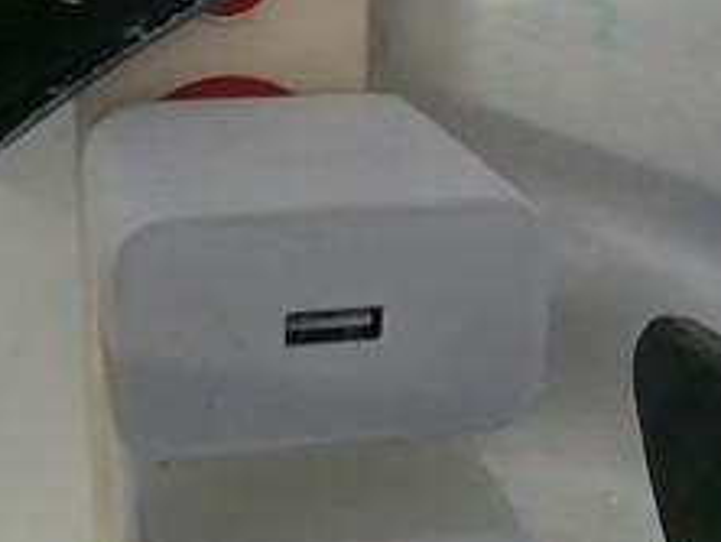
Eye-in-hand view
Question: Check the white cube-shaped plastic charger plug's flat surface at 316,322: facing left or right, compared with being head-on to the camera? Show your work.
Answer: Normal (right, down, forward): x=0.21, y=0.31, z=-0.93
Result: Right

